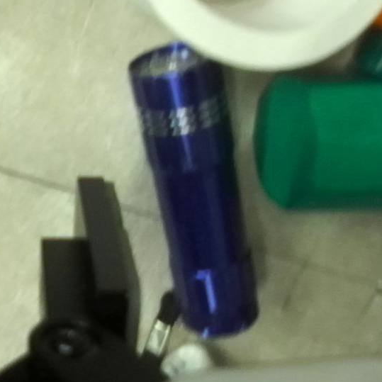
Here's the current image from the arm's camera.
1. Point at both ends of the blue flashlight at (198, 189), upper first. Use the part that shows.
(172, 44) and (223, 337)
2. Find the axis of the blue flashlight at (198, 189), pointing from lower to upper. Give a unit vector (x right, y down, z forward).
x=-0.15, y=-0.87, z=-0.47
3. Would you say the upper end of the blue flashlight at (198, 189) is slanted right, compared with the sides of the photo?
no
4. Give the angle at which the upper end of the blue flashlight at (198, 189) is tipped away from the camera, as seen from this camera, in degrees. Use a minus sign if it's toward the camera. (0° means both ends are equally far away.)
-29
